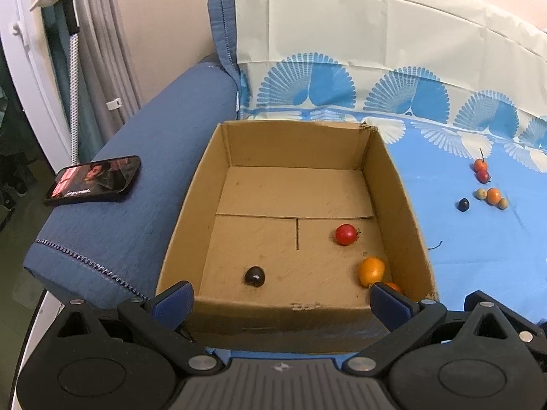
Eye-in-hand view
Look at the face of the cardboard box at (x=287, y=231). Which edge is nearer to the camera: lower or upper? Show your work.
Normal (right, down, forward): [-0.03, -0.70, -0.72]
Result: The lower edge
